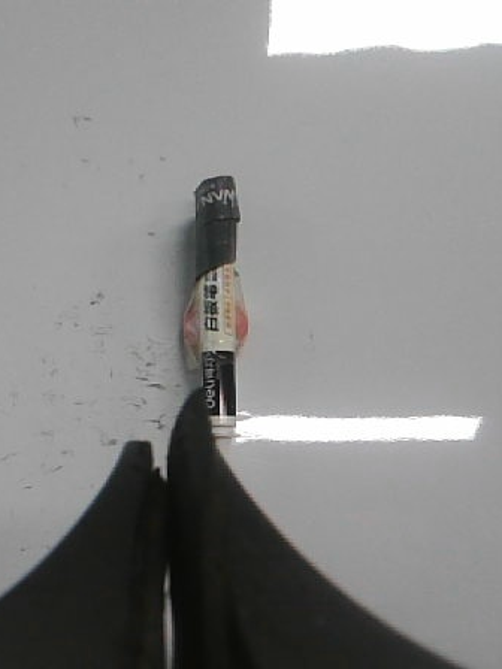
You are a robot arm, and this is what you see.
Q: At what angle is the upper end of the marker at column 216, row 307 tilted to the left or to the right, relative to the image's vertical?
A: 0 degrees
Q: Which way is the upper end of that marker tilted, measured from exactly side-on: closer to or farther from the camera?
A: Farther
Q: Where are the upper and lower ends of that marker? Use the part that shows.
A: column 216, row 176 and column 216, row 436
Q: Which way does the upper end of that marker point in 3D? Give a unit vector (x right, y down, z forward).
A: [-0.01, -0.99, 0.14]
